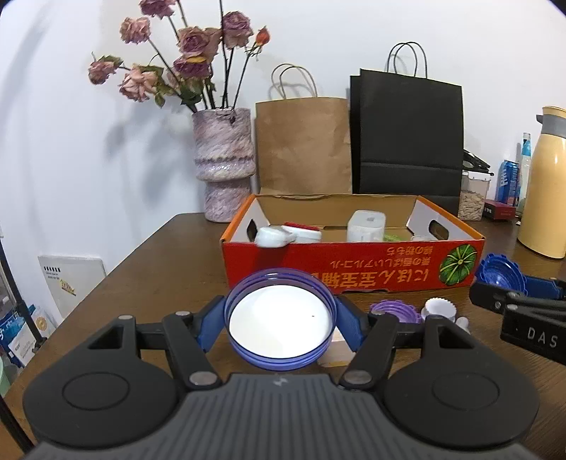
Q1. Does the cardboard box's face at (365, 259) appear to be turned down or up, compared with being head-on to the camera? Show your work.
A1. Normal (right, down, forward): (-0.04, 0.40, -0.92)
Result: Down

